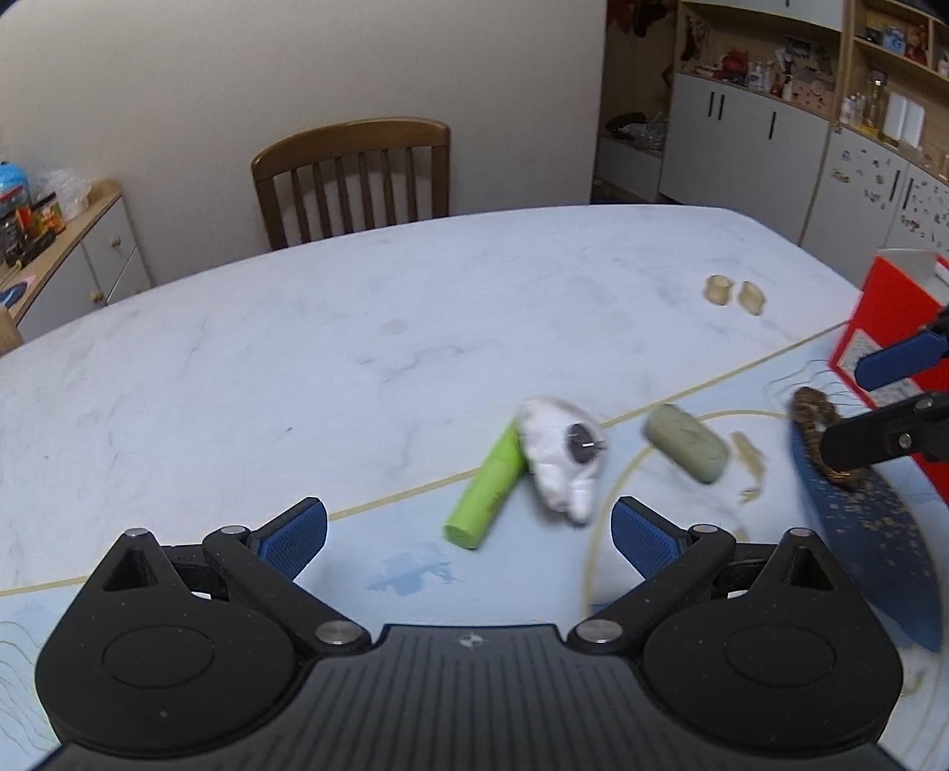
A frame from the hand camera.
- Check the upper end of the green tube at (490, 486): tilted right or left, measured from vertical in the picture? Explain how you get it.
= Ends: upper (523, 425); lower (457, 546)
Result: right
